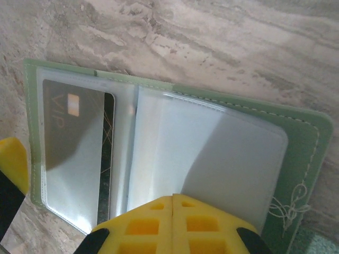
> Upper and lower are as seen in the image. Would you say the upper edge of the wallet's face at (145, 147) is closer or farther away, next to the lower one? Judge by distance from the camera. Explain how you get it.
Normal (right, down, forward): x=-0.48, y=0.16, z=-0.86
Result: Closer
